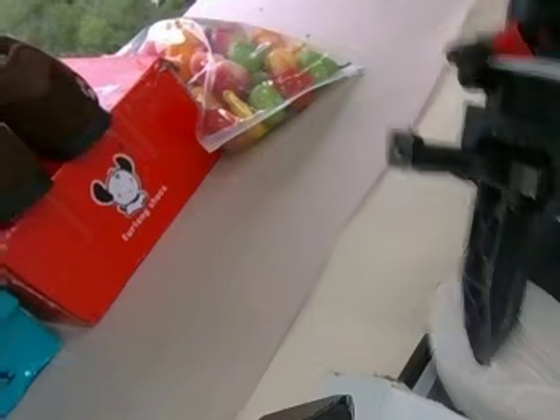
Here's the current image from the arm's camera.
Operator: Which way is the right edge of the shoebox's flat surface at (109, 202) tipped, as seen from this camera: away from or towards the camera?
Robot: away from the camera
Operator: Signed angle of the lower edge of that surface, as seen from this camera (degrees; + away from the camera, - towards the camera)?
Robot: 2
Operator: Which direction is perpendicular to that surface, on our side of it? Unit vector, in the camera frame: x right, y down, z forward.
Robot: (0.74, 0.05, -0.67)
